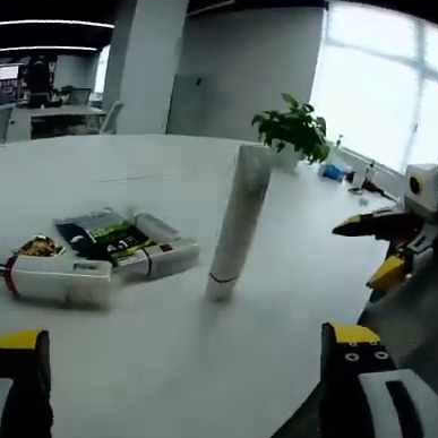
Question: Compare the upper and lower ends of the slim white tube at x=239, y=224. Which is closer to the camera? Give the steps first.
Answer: Ends: lower x=217, y=301; upper x=257, y=145
Axis, upper to lower (right, down, forward): x=-0.18, y=0.87, z=0.45
Result: upper

